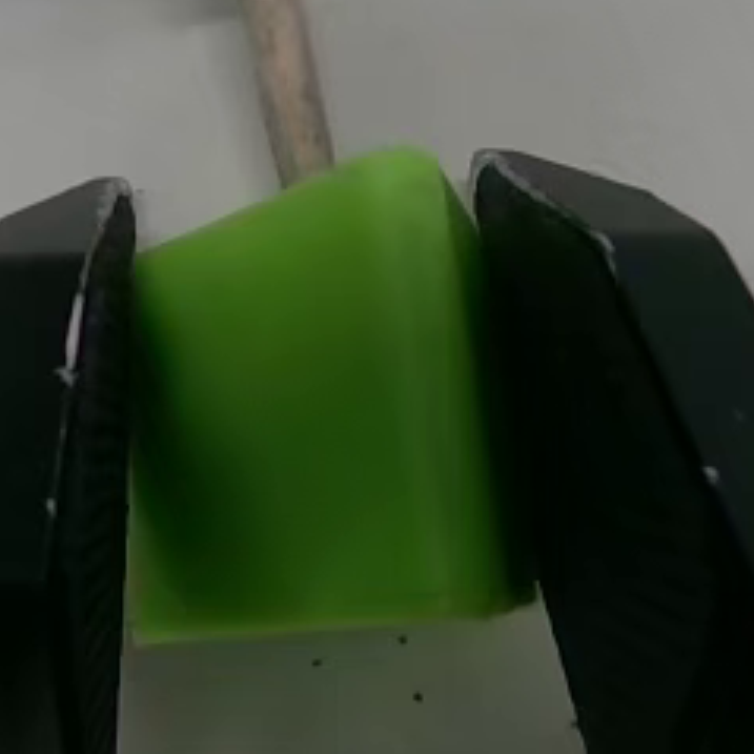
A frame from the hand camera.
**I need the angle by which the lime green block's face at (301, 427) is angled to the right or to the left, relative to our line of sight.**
34 deg to the left

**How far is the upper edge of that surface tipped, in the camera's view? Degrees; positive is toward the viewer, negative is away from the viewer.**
3

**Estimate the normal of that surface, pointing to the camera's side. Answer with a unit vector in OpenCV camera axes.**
x=-0.50, y=0.02, z=-0.86

